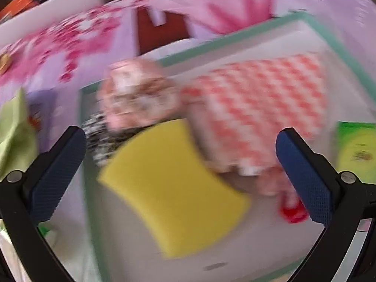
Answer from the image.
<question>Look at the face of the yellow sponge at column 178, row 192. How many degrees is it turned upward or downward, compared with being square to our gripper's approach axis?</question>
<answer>36° up.</answer>
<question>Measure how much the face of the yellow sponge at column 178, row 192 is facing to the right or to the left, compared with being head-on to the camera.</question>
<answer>6° left.</answer>
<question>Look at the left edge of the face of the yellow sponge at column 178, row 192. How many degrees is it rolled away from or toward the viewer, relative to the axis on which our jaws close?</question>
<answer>6° away.</answer>
